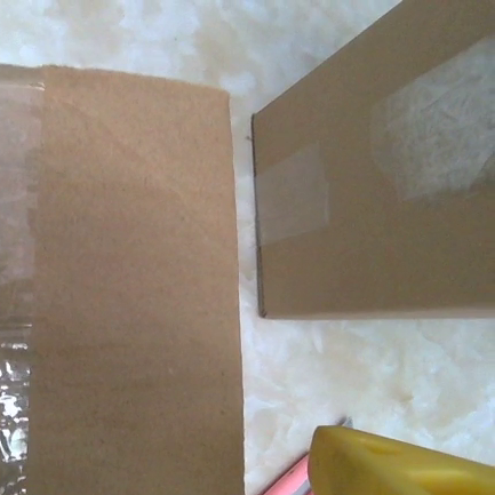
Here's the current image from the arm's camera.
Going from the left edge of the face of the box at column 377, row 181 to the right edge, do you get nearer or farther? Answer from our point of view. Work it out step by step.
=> Normal (right, down, forward): x=-0.86, y=-0.01, z=-0.52
Result: nearer
